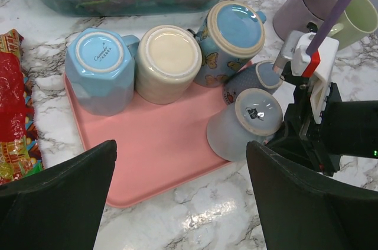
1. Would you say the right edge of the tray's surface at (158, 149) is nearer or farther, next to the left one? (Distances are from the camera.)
Farther
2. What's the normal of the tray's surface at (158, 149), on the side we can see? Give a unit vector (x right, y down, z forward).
[0.29, -0.21, -0.93]
